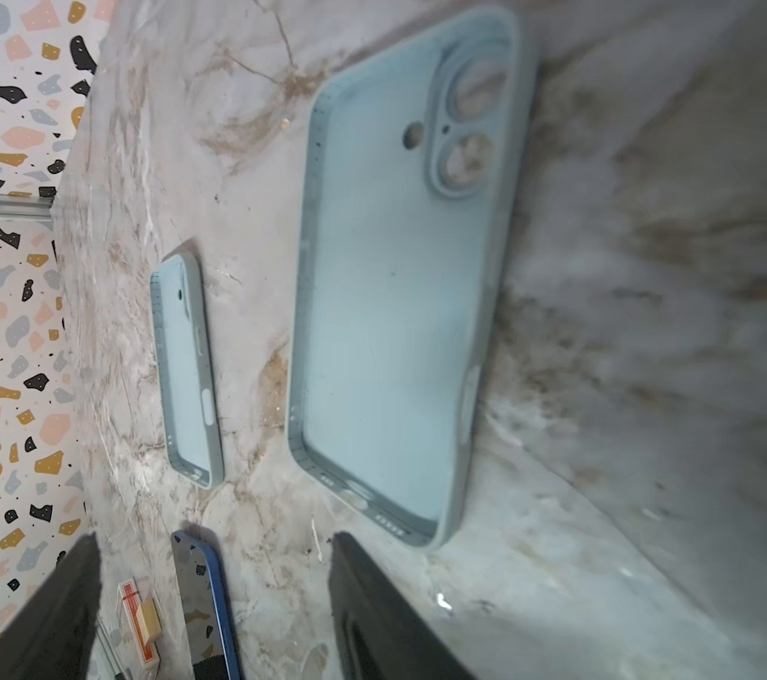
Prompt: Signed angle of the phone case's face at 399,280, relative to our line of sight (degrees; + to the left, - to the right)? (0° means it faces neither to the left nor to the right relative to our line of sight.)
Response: 33

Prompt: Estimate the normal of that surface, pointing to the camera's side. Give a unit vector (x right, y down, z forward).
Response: x=-0.58, y=0.10, z=-0.81

